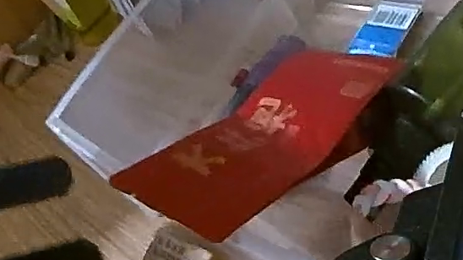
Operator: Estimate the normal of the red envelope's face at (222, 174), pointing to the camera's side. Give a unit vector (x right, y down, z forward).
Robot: [-0.10, -0.91, -0.41]
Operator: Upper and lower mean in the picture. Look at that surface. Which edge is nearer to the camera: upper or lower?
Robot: Lower.
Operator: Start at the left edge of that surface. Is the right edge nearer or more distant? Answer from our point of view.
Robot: Nearer.
